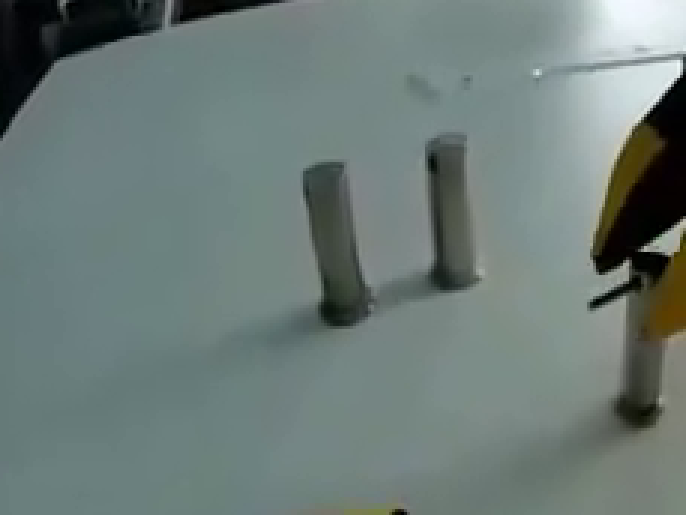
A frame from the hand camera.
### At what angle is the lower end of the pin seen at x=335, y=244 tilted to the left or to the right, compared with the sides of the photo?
To the right by 10 deg.

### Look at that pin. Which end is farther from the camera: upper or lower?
The lower end.

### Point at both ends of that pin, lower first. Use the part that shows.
x=351, y=325 and x=323, y=162

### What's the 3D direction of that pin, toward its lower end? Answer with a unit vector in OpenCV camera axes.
[0.16, 0.85, 0.51]

